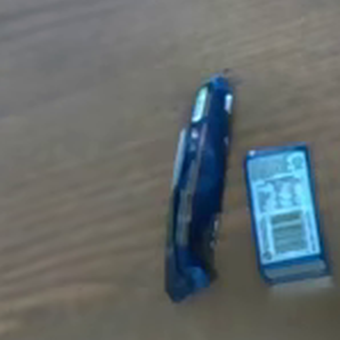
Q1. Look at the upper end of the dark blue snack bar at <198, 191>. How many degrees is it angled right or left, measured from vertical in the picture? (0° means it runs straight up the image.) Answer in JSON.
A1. {"direction": "right", "degrees": 8}

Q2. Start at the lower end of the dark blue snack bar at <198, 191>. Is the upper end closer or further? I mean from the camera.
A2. Further

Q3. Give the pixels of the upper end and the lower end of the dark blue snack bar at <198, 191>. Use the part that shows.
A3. <213, 74> and <183, 301>

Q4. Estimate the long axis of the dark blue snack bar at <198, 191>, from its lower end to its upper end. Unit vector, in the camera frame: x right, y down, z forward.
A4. [0.16, -0.87, 0.46]

